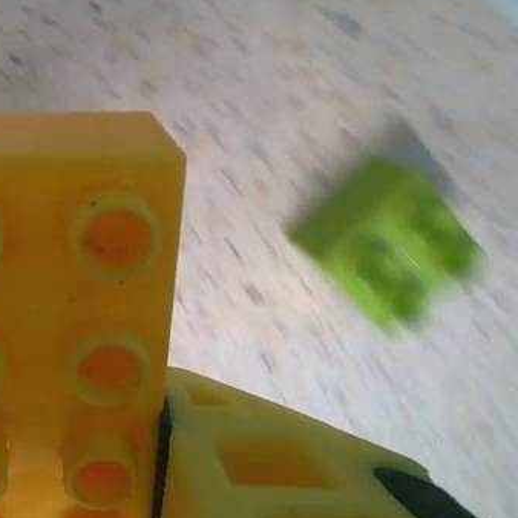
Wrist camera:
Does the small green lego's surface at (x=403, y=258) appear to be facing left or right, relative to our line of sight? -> right
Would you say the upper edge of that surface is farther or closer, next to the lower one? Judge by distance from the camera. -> closer
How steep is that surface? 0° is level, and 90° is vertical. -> 4 degrees
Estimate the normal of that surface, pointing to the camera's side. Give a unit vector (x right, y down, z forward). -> (0.43, 0.38, -0.81)
